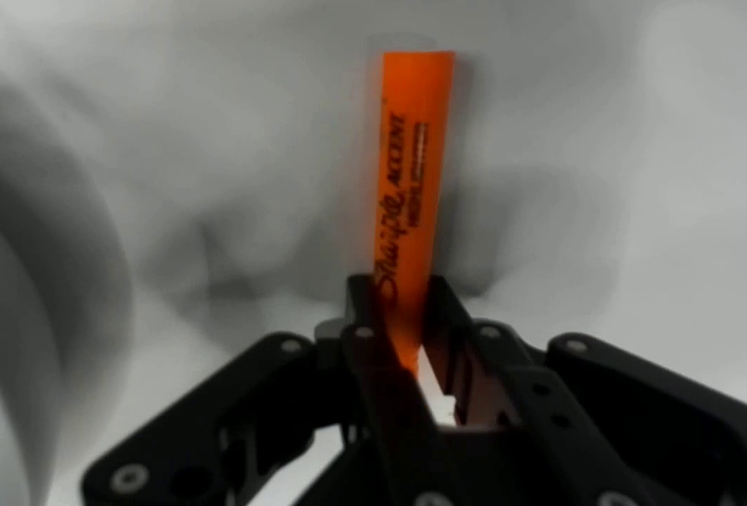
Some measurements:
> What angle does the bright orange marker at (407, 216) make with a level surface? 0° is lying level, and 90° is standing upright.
1 degree
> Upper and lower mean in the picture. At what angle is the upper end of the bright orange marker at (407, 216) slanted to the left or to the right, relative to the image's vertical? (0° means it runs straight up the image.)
right by 4 degrees
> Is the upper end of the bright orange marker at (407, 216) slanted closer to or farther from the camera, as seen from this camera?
closer
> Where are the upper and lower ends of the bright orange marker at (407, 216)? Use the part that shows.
(419, 52) and (395, 371)
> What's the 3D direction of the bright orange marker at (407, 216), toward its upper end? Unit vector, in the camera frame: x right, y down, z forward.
x=0.05, y=-0.92, z=-0.38
